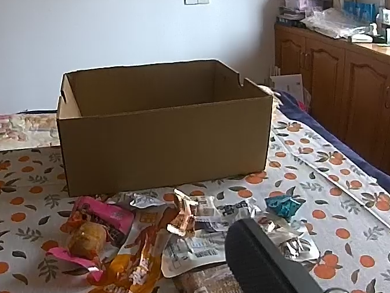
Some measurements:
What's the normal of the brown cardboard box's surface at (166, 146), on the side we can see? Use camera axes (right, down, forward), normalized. (0.30, 0.47, -0.83)
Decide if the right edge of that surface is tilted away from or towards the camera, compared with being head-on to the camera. Away
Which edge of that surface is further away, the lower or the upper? Lower
